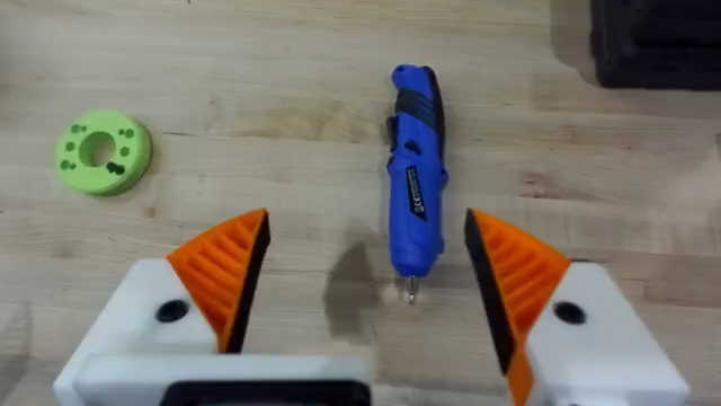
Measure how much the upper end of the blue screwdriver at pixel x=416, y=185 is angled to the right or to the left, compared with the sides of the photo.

right by 1 degree

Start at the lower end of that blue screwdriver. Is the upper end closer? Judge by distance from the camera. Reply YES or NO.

NO

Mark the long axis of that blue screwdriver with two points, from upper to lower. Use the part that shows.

x=419, y=64 and x=413, y=303

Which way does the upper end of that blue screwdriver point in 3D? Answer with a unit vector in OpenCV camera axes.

(0.05, -0.97, 0.24)

